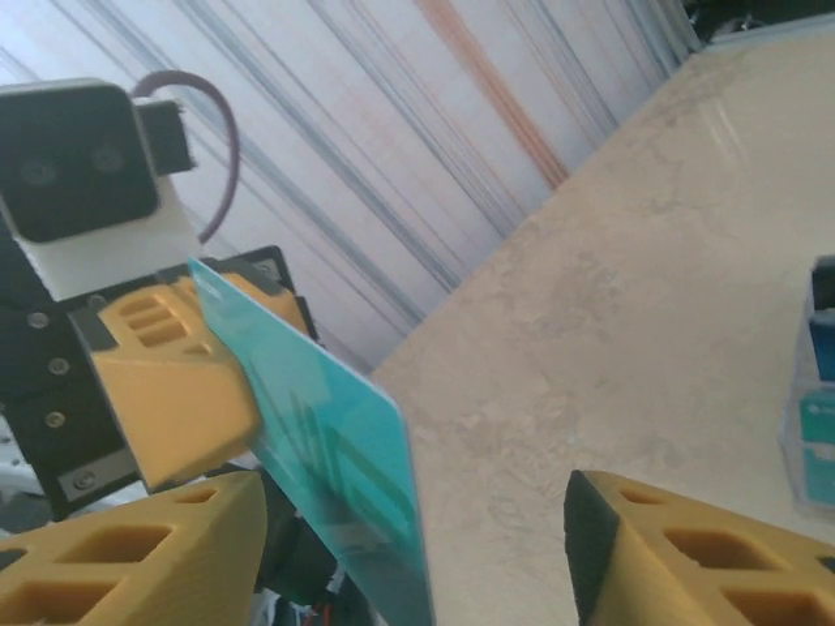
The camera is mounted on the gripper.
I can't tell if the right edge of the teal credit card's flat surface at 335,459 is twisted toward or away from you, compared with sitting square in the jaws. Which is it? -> Toward me.
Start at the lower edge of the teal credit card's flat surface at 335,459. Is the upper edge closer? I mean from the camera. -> Yes.
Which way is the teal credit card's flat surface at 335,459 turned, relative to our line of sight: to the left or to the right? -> To the left.
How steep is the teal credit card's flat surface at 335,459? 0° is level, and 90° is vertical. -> 59°.
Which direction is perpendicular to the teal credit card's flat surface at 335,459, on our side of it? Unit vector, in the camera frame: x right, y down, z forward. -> [-0.78, 0.33, -0.53]
